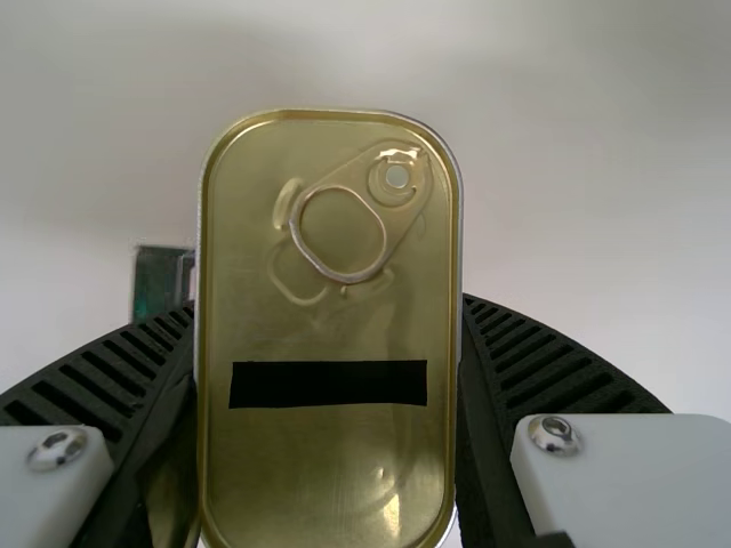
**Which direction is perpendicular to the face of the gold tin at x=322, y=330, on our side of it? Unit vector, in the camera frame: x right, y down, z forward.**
(0.09, 0.00, -1.00)

